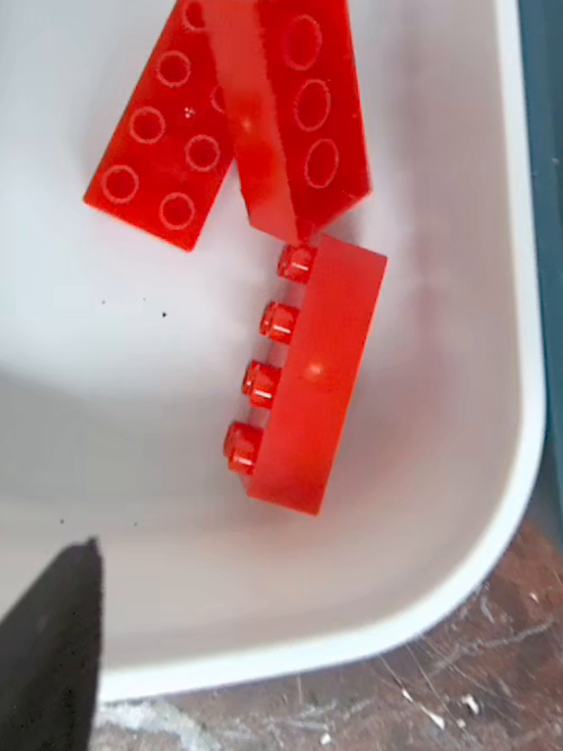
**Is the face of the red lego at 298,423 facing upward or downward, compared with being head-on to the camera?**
down

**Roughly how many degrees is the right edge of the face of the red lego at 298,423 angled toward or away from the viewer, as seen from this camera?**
away by 8 degrees

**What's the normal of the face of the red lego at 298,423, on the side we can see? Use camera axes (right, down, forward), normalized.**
x=0.10, y=0.24, z=-0.96

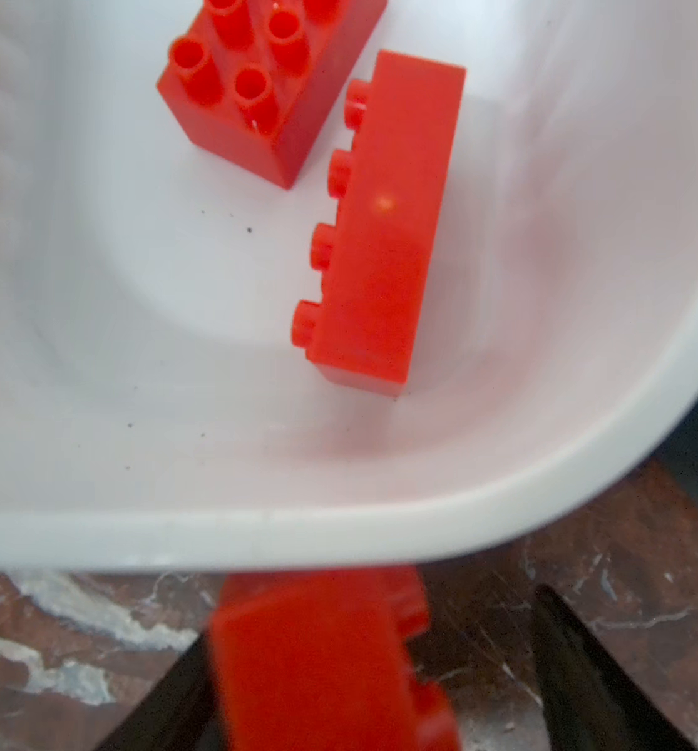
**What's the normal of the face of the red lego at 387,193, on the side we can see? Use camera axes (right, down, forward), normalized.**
x=-0.19, y=-0.16, z=-0.97

